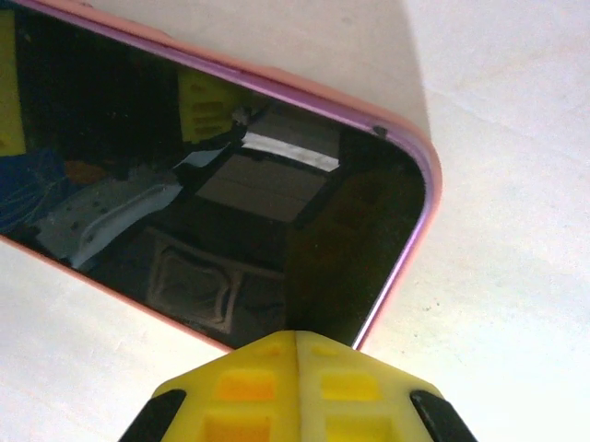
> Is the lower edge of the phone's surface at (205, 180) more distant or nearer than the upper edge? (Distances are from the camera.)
more distant
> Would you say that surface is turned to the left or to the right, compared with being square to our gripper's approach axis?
to the left
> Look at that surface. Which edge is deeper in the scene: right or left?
the left edge
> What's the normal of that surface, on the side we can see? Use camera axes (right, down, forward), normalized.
(-0.27, 0.34, -0.90)
